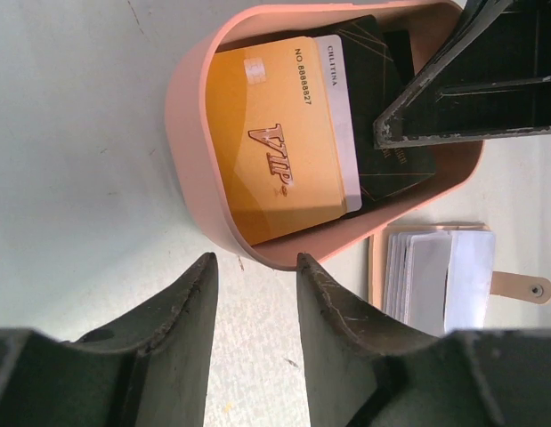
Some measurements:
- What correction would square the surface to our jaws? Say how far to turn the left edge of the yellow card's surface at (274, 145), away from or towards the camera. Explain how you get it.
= Normal (right, down, forward): [0.48, 0.11, -0.87]
Line between the fingertips: [1.00, -0.01, 0.04]
Result: Turn it 27° away from the camera.
